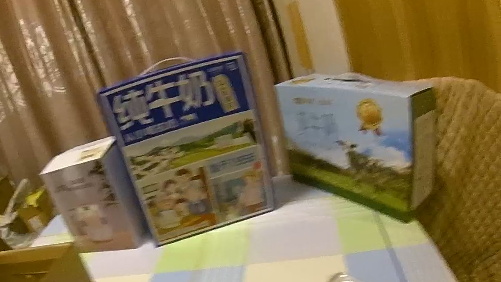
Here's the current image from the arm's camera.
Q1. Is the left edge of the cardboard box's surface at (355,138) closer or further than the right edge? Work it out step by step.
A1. Normal (right, down, forward): x=-0.74, y=0.32, z=-0.59
Result: further

